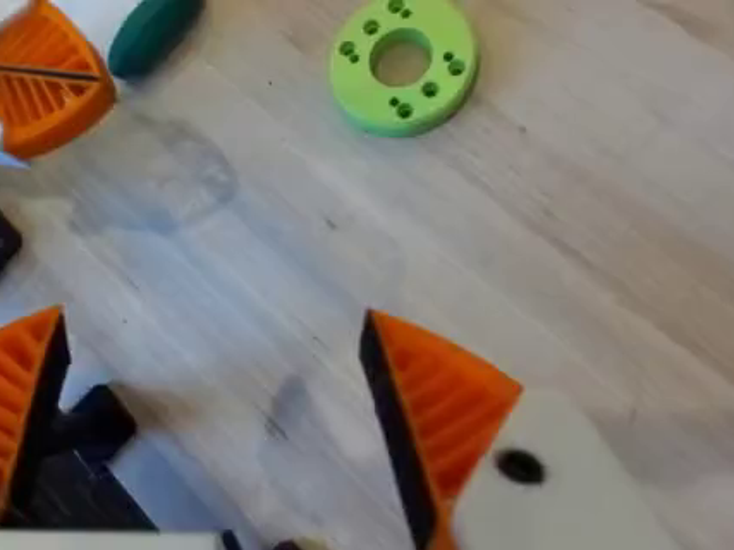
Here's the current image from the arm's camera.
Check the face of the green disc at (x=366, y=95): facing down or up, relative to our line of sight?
up
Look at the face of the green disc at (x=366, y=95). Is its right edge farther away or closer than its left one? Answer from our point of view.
closer
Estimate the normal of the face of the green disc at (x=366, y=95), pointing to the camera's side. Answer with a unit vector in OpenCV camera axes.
x=-0.12, y=-0.11, z=-0.99
